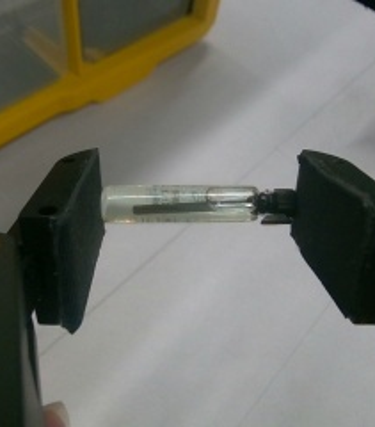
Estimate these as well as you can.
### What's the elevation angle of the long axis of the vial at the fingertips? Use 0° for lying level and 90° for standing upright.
8 degrees

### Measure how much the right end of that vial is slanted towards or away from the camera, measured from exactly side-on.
Away by 3 degrees

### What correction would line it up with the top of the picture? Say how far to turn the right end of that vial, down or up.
Turn it down by 1 degree

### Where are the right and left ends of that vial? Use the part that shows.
column 294, row 204 and column 102, row 205

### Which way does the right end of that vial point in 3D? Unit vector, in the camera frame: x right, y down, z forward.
x=1.00, y=-0.01, z=0.03

